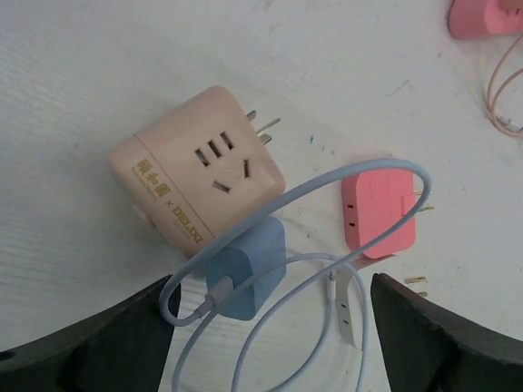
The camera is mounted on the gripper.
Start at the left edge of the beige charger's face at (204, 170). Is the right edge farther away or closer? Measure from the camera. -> Farther away
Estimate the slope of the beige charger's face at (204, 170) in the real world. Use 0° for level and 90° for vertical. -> 2 degrees
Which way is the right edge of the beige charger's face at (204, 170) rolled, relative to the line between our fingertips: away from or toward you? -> Away from me
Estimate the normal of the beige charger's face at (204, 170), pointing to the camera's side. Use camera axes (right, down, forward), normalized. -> [0.40, 0.04, -0.92]
